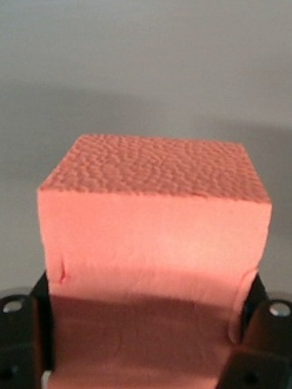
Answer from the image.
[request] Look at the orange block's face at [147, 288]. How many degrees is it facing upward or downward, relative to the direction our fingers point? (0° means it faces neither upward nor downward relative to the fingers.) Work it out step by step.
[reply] Normal (right, down, forward): (-0.03, 0.42, -0.91)
Fingers: (0.08, -0.26, 0.96)
Result: 10° downward
